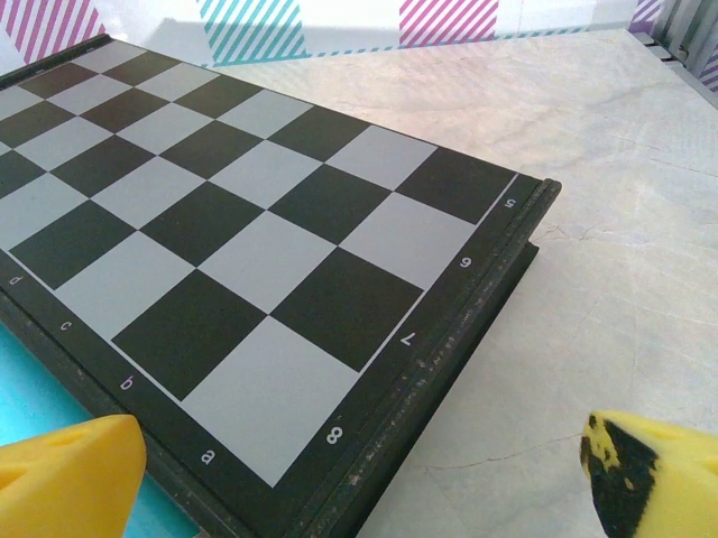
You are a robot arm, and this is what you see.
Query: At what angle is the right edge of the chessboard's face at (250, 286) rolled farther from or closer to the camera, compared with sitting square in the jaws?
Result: 3 degrees closer to the camera.
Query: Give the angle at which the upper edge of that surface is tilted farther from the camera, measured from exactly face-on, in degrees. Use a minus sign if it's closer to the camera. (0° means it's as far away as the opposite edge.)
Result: 40
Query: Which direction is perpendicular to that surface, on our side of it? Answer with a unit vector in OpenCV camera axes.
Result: x=-0.06, y=-0.65, z=-0.76
